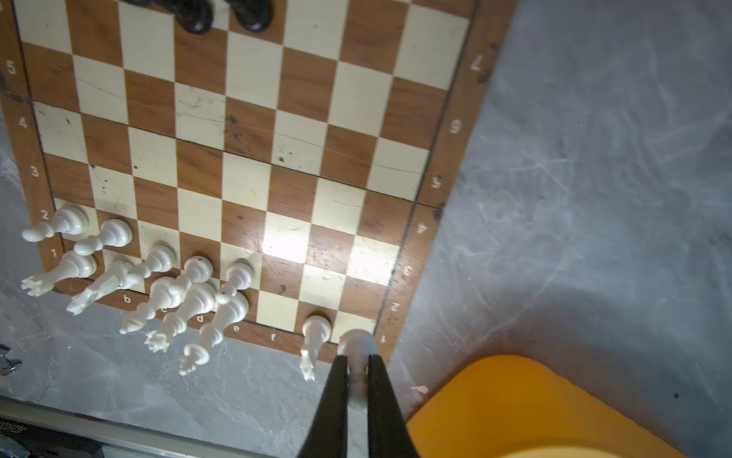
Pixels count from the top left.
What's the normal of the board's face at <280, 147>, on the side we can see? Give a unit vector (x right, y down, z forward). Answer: (-0.05, 0.38, -0.92)
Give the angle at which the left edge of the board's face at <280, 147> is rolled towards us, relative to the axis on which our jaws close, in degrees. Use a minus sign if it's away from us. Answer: -5
